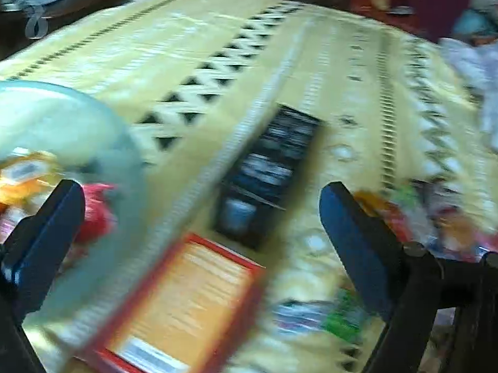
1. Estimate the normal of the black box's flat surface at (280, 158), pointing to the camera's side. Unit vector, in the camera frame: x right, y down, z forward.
(0.20, -0.63, -0.75)
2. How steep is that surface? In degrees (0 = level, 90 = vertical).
1 degree.
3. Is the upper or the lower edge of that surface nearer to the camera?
The lower edge.
